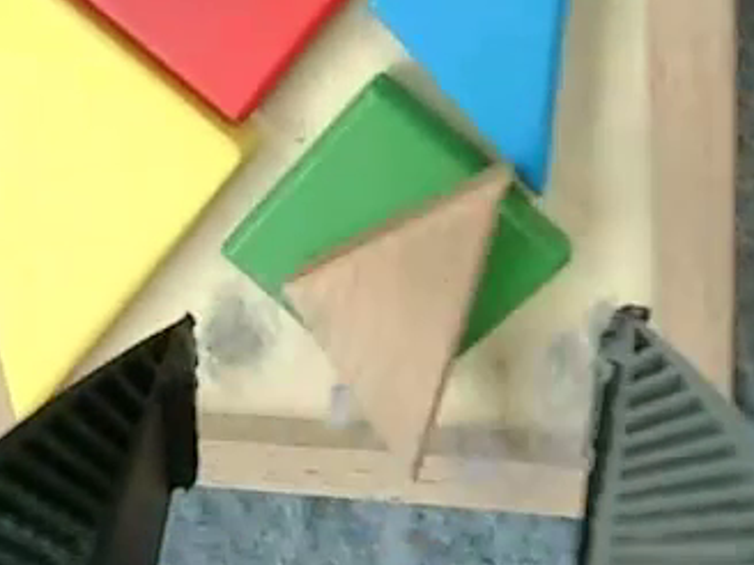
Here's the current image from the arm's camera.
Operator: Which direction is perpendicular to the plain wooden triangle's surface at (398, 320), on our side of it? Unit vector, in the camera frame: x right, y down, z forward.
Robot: (-0.23, 0.47, -0.85)
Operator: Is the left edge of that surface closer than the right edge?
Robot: no
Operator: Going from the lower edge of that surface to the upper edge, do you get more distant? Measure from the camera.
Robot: no
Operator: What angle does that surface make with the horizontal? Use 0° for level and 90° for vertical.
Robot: 2 degrees
